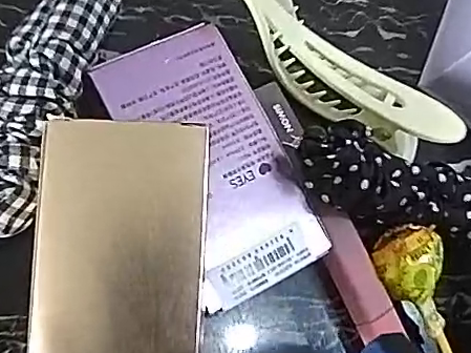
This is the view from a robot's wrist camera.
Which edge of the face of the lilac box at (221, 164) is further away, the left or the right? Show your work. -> Normal (right, down, forward): x=0.33, y=-0.25, z=-0.91
Result: right
